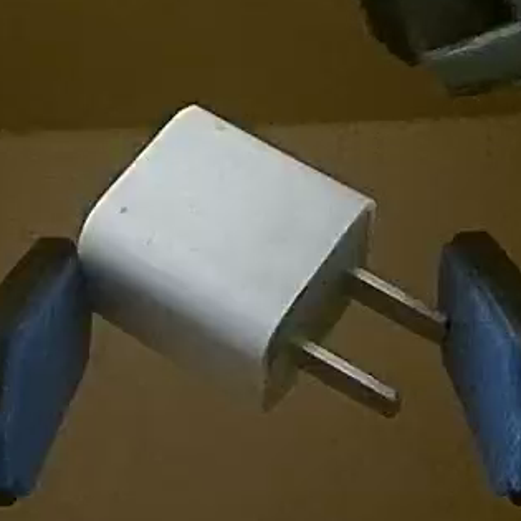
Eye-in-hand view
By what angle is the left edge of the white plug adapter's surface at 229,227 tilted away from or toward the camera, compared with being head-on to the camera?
away from the camera by 3°
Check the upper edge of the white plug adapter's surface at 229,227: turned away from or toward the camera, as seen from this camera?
away from the camera
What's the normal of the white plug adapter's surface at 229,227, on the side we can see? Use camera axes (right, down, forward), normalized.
[-0.03, -0.54, -0.84]
